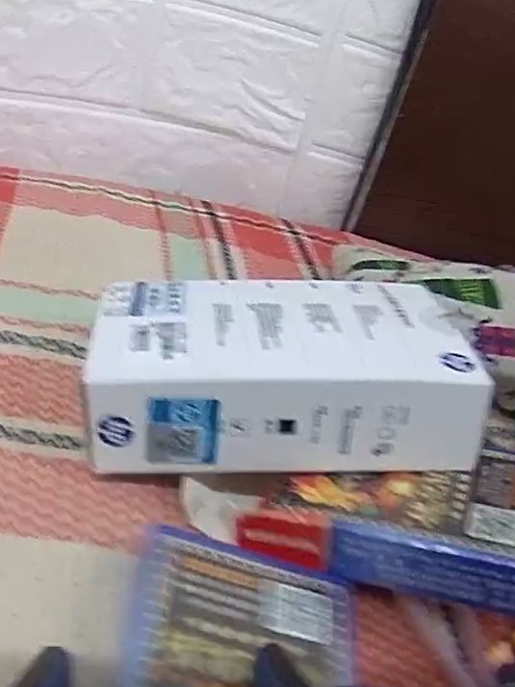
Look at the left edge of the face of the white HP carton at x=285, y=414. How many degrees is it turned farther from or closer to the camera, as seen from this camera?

Closer by 8°.

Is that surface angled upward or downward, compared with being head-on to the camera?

Down.

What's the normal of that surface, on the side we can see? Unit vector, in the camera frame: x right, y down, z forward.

x=0.09, y=0.40, z=-0.91

